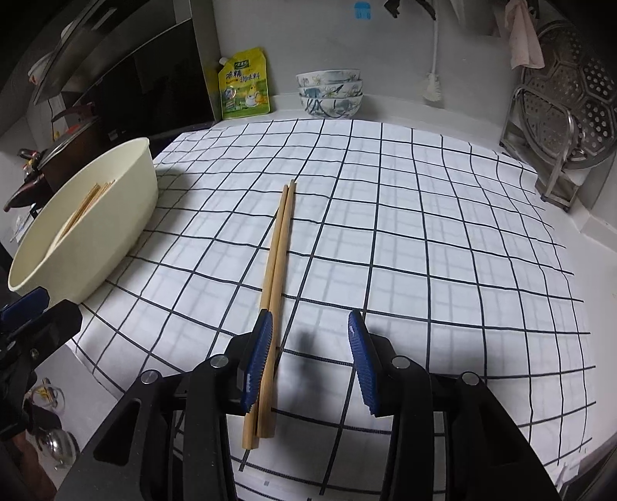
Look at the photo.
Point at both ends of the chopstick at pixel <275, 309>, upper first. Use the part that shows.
<292, 180> and <264, 438>

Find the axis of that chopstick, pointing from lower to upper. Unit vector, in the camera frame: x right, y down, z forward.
[0.03, -0.76, 0.65]

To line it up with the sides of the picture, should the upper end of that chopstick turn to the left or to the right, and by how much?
Turn it left by 6 degrees.

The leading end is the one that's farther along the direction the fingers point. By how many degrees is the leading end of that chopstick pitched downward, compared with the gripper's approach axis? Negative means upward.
-38

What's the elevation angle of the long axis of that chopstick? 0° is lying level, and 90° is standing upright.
1 degree.

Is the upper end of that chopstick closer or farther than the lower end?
Farther.

